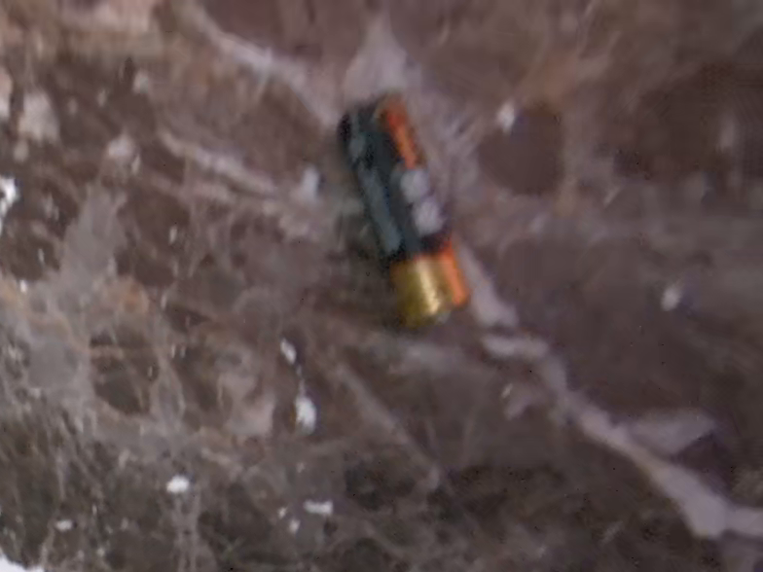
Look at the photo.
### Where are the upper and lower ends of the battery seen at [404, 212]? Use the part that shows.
[370, 98] and [437, 321]

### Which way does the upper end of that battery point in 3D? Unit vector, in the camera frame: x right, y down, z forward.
x=-0.35, y=-0.92, z=0.17

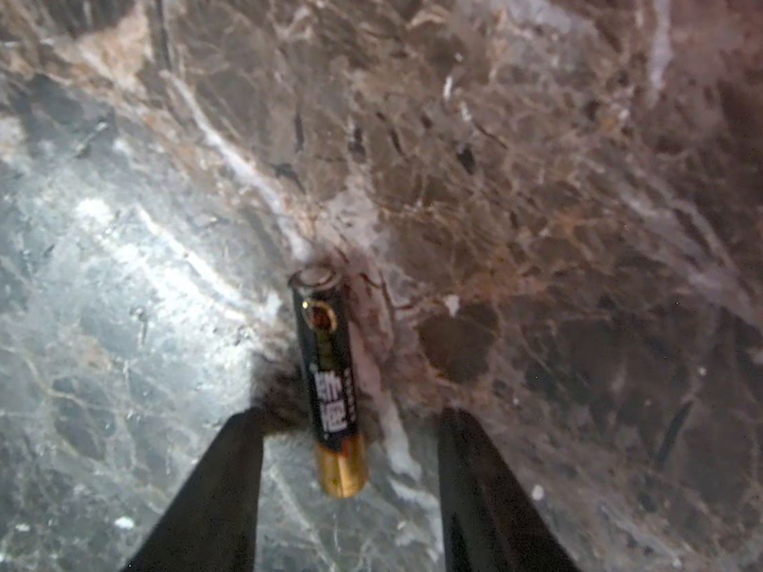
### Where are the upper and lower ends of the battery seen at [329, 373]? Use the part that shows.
[314, 266] and [346, 498]

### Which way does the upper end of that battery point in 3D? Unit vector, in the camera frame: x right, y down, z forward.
x=-0.10, y=-0.91, z=-0.41

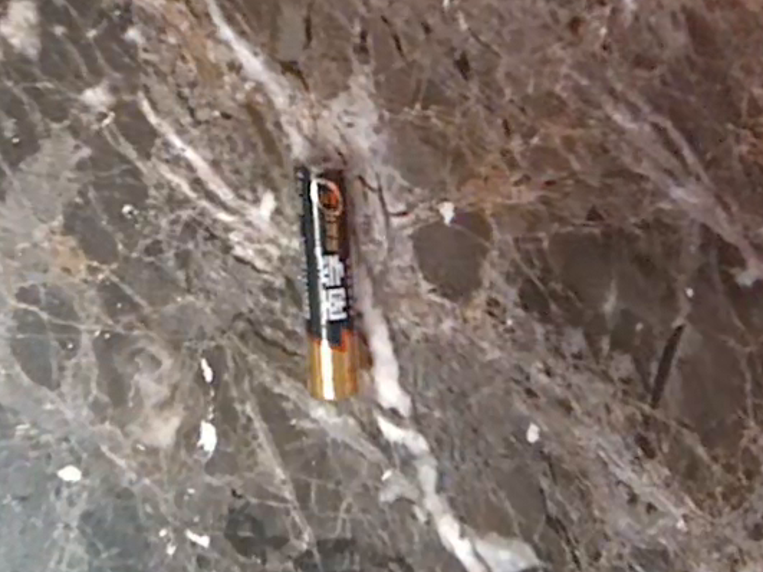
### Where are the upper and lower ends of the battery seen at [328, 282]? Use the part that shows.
[321, 167] and [334, 400]

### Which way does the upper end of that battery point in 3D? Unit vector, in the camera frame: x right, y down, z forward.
x=-0.05, y=-0.99, z=-0.13

